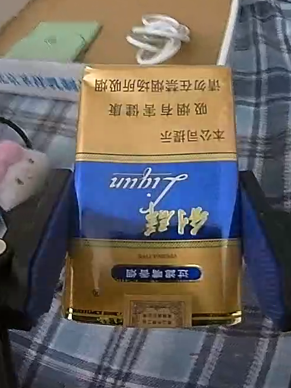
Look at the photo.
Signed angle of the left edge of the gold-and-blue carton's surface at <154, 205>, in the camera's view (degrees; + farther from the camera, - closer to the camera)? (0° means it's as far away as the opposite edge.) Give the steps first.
Normal (right, down, forward): (-0.06, -0.02, -1.00)
Result: 2
